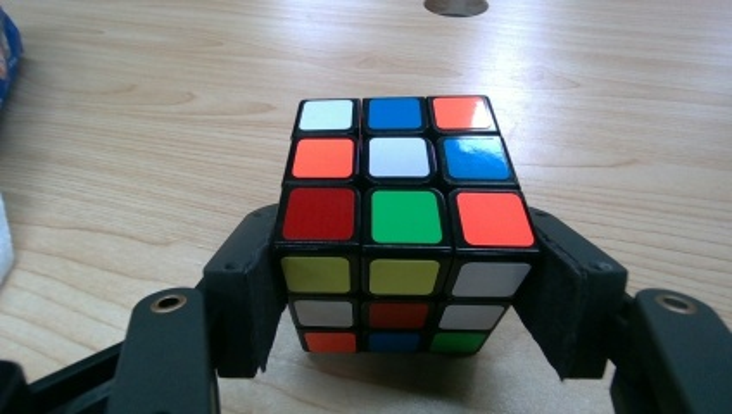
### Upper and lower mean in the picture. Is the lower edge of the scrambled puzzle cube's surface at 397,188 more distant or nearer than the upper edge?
nearer

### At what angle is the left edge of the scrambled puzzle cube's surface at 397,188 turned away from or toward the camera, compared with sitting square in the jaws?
away from the camera by 2 deg

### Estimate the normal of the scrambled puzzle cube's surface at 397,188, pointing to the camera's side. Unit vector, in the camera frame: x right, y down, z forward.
x=-0.02, y=-0.60, z=-0.80

